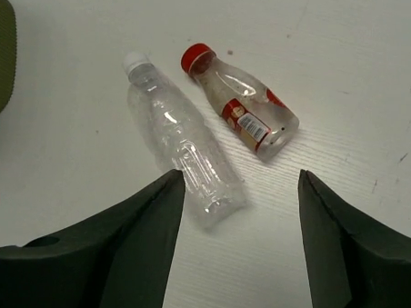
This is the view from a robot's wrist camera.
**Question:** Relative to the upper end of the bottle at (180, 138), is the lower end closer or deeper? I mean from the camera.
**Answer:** Closer

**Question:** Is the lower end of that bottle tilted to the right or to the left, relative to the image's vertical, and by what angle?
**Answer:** 35° to the right

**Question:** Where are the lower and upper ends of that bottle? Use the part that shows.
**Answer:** (233, 214) and (123, 57)

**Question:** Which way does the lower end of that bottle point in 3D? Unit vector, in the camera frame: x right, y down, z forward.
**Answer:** [0.56, 0.78, -0.28]

